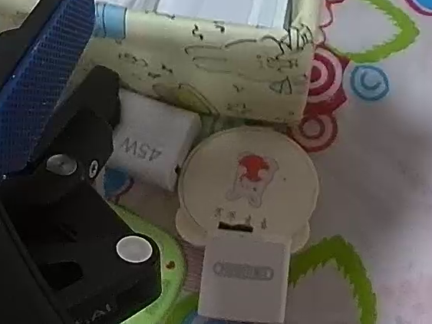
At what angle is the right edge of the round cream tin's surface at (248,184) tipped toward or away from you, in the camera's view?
Toward by 2 deg
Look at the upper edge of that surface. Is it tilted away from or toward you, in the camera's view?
Away
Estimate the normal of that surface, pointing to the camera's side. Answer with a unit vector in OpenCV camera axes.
(-0.09, -0.30, -0.95)
